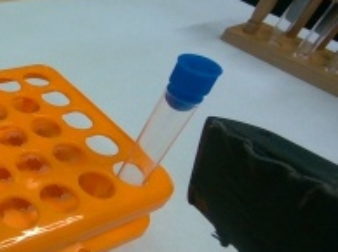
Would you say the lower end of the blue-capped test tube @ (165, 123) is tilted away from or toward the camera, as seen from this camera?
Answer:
Away from the camera
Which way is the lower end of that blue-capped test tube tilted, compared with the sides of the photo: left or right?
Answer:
Left
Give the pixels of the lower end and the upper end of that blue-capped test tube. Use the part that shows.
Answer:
(128, 182) and (205, 58)
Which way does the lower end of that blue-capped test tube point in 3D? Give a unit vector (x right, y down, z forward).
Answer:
(-0.41, 0.72, 0.57)
